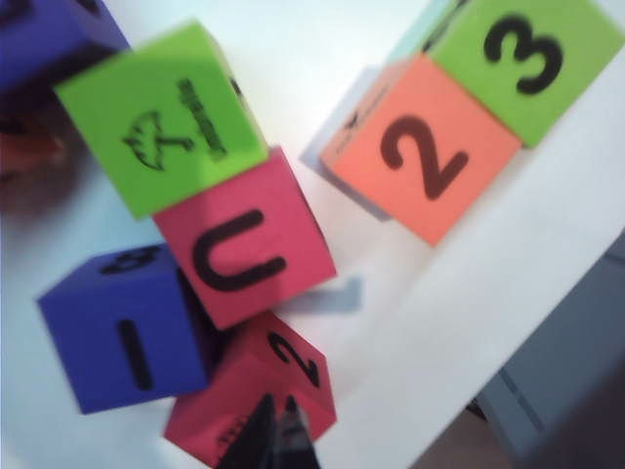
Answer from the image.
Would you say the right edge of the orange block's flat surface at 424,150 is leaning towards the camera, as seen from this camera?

no

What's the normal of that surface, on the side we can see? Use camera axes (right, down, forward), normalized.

(0.07, 0.25, -0.96)

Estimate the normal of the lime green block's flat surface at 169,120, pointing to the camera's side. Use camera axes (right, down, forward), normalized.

(0.08, 0.25, -0.97)

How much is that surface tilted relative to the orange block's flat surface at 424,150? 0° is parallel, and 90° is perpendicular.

0°

